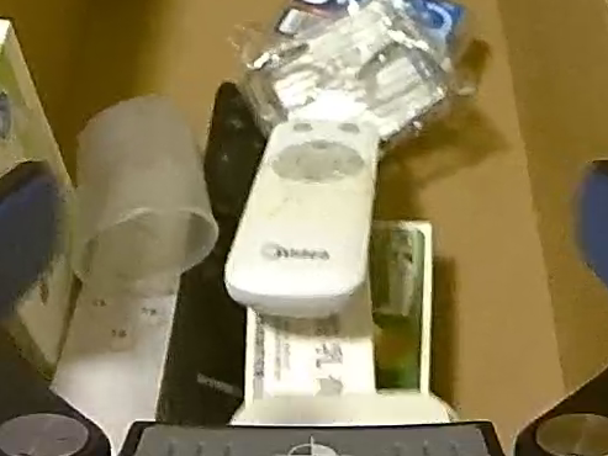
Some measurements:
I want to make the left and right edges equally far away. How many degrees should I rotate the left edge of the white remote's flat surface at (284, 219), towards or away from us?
turn it towards us by 7 deg
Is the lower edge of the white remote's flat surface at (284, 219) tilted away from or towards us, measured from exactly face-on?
towards
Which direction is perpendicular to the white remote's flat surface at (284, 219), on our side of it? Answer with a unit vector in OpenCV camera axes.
(-0.05, -0.84, -0.54)
